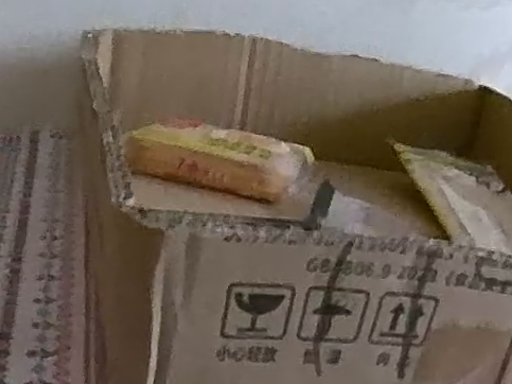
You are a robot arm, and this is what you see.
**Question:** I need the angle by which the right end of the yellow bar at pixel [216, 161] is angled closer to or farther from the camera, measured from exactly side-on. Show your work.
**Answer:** Ends: right [307, 180]; left [123, 146]
Axis, left to right (right, down, forward): [0.97, 0.19, -0.13]
Result: 10° closer to the camera

